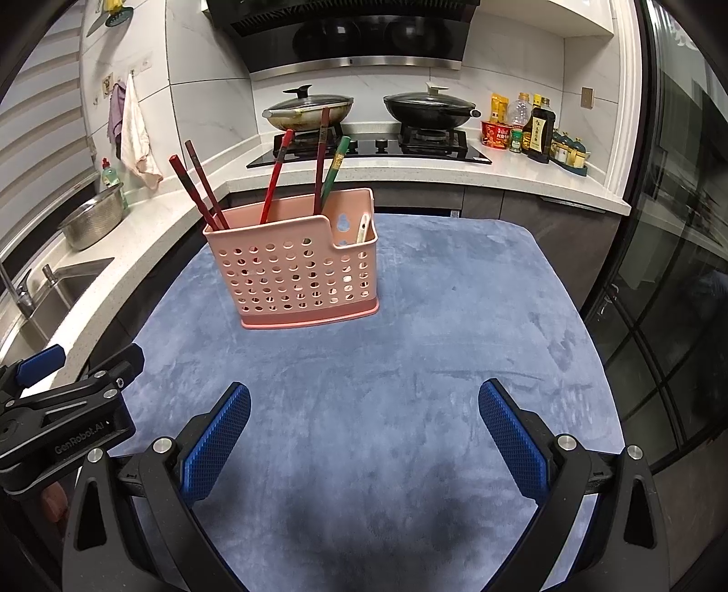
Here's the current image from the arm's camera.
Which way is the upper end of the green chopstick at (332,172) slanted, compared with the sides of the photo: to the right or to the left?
To the right

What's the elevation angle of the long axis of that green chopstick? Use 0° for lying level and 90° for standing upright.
62°

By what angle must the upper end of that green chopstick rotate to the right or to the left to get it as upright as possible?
Turn it 27° to the left

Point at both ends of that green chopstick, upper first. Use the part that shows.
(347,136) and (319,209)

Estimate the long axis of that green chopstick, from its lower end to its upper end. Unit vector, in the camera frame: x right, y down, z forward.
x=0.37, y=-0.82, z=-0.44

